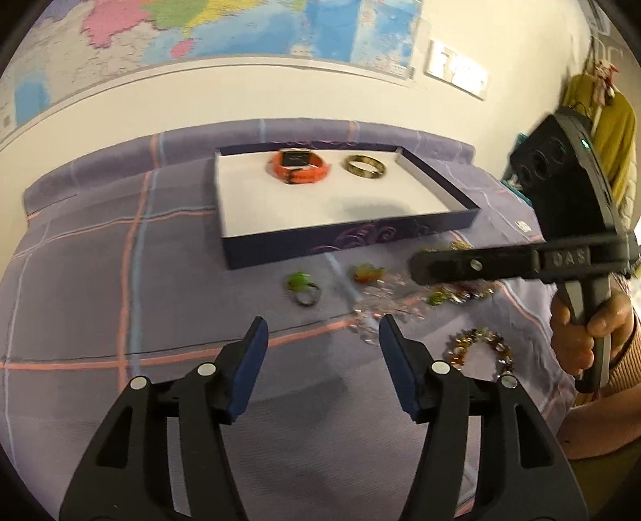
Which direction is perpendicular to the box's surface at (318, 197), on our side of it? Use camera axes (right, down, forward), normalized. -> x=0.15, y=-0.67, z=-0.72
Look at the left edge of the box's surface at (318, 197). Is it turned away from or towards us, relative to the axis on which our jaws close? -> towards
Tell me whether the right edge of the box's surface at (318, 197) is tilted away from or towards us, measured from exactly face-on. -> away
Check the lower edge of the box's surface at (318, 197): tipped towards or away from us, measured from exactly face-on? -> towards
